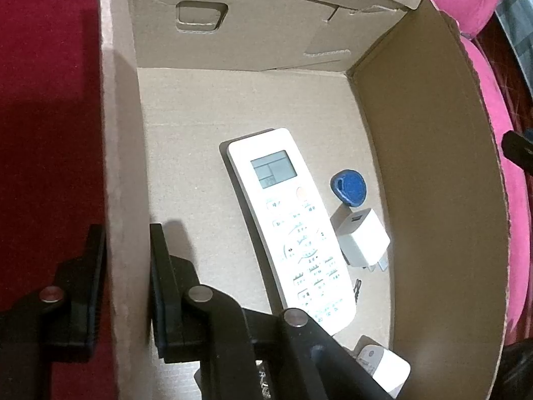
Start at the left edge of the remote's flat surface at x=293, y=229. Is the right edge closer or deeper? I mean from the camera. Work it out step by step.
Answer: Normal (right, down, forward): x=0.38, y=-0.28, z=-0.88
Result: Deeper.
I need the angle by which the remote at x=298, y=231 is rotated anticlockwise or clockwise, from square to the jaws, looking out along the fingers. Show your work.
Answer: Ends: upper x=254, y=129; lower x=330, y=335
Axis, lower to upper (right, down, forward): x=-0.40, y=-0.91, z=0.12
Fingers: x=-0.43, y=-0.41, z=0.81
Result: Anticlockwise by 21°.
